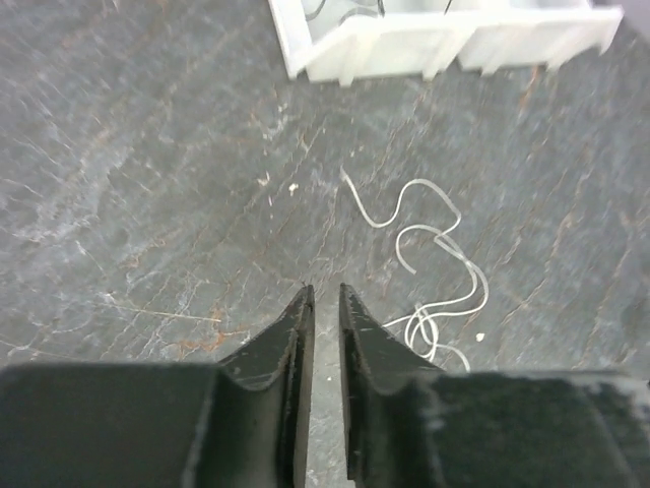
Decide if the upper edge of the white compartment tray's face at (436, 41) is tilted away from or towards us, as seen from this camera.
Towards us.
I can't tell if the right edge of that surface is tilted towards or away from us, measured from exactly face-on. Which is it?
Away from us.
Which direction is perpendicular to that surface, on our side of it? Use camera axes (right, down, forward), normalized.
[0.23, 0.97, -0.08]
